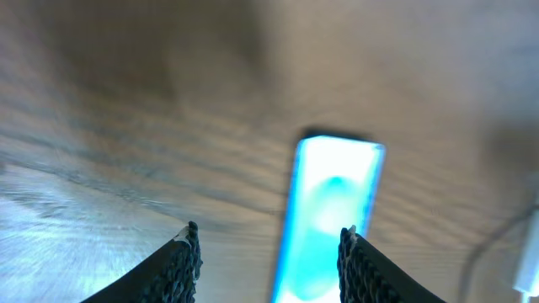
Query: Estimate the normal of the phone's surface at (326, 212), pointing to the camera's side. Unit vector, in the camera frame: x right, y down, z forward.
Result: x=0.45, y=0.17, z=-0.88
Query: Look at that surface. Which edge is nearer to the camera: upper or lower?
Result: Upper.
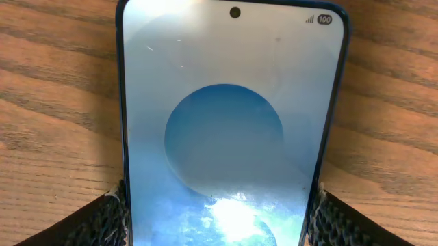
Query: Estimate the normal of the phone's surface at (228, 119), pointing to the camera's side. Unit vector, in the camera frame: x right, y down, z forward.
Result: x=0.02, y=0.31, z=-0.95
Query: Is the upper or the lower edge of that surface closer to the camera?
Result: Upper.
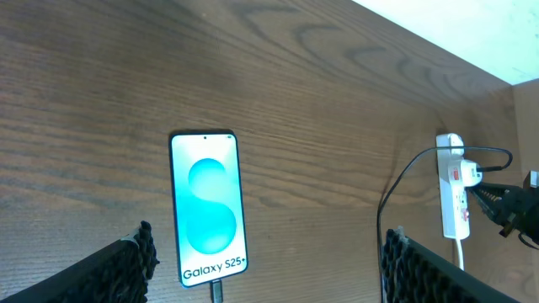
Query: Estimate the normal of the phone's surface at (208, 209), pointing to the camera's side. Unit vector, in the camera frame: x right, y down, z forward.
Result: x=0.49, y=-0.12, z=-0.86
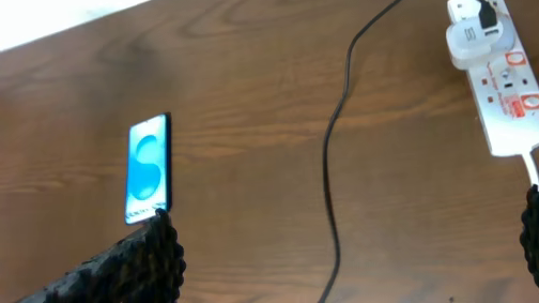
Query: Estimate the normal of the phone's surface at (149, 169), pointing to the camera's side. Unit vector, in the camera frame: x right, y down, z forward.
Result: x=-0.49, y=-0.26, z=-0.83
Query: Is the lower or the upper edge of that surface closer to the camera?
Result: Lower.
